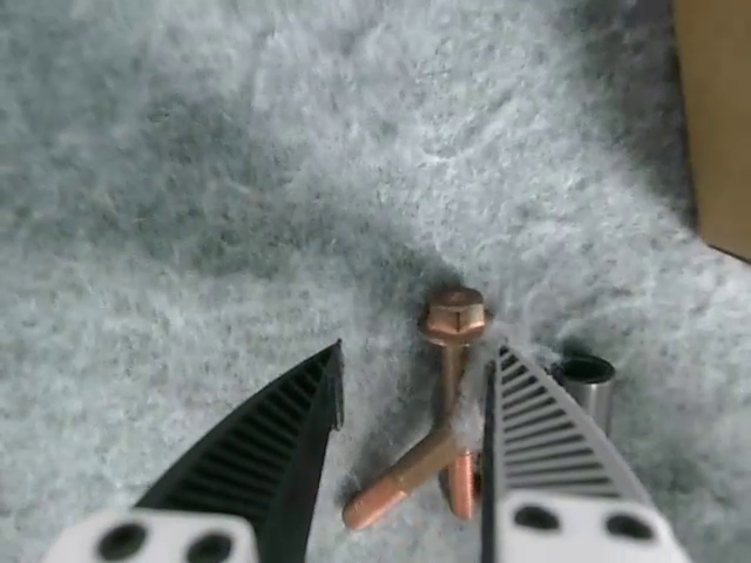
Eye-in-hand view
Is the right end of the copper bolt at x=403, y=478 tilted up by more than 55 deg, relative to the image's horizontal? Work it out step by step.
Ends: right x=456, y=433; left x=346, y=525
Result: No
